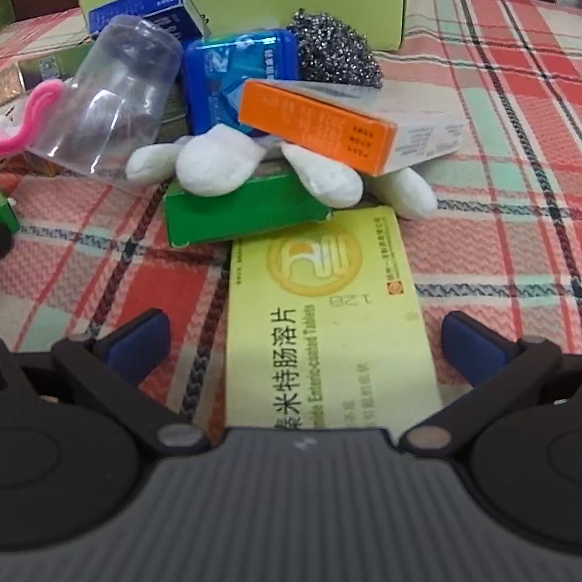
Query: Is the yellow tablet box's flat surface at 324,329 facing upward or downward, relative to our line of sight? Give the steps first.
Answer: Normal (right, down, forward): [-0.09, -0.55, -0.83]
Result: Up.
